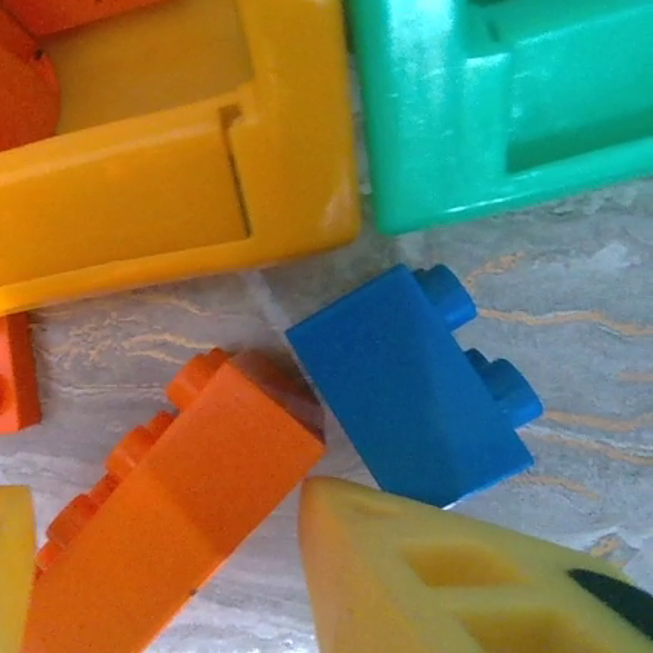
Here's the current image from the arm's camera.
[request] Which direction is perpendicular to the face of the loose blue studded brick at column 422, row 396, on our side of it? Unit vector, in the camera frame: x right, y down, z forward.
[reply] (0.08, -0.04, -1.00)
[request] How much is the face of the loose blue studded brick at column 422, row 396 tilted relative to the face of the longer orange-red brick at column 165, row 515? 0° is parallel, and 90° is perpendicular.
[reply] 6°
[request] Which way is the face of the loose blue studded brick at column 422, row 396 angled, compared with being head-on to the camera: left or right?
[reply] Right
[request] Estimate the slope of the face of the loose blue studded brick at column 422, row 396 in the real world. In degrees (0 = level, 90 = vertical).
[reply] 8°
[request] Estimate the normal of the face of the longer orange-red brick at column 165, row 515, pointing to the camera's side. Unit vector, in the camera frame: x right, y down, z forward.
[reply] (0.05, 0.07, -1.00)
